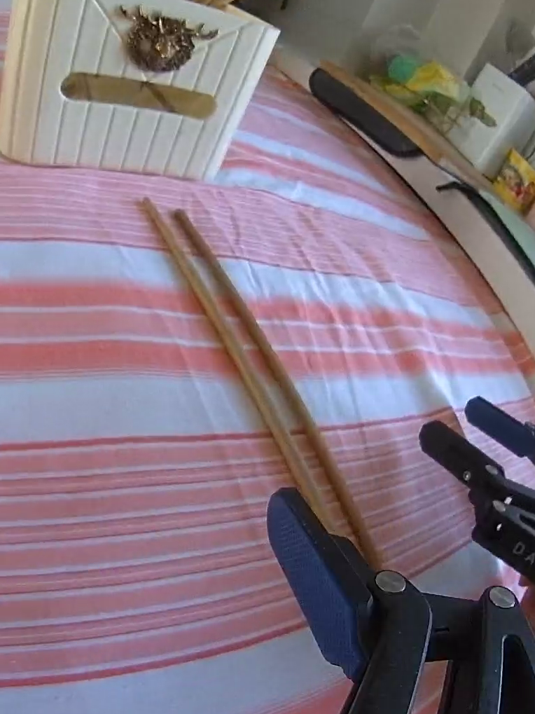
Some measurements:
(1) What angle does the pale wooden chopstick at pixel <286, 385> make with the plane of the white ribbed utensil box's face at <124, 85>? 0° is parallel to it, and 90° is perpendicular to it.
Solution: 80 degrees.
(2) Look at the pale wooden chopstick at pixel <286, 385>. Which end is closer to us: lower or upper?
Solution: Lower.
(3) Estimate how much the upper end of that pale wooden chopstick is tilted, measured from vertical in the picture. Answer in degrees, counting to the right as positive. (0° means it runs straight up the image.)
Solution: -29
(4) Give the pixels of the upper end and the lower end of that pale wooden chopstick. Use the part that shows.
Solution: <176, 210> and <376, 569>
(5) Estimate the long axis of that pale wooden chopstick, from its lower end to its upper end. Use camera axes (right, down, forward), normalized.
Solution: x=-0.48, y=-0.81, z=0.34
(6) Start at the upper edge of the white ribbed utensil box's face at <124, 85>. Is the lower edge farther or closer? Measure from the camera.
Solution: Farther.
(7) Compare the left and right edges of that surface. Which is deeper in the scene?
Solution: Right.
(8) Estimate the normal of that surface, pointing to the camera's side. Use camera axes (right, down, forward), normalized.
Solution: x=0.33, y=0.83, z=-0.44
